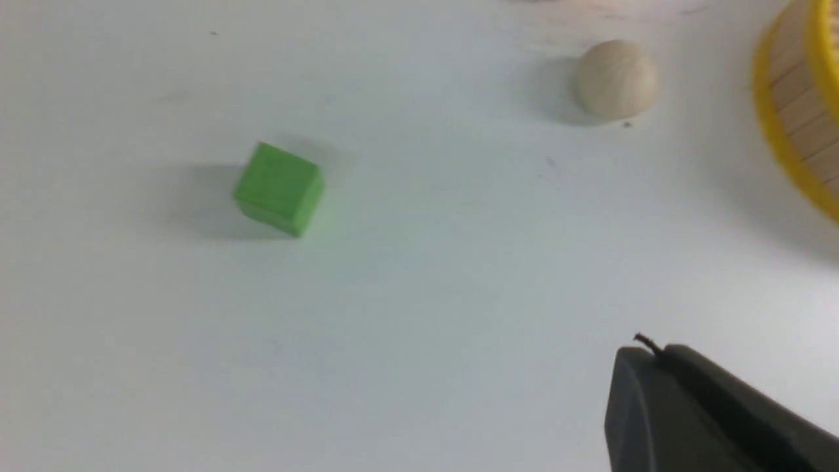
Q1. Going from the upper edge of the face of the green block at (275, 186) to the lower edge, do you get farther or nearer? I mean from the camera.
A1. nearer

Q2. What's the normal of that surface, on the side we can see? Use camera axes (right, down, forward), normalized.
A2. x=0.20, y=-0.31, z=-0.93

